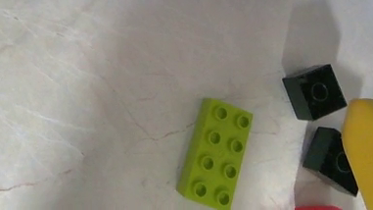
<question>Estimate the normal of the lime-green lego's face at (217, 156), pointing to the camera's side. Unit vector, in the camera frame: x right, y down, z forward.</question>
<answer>x=0.27, y=0.00, z=-0.96</answer>
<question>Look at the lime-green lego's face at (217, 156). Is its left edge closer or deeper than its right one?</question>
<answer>Closer</answer>
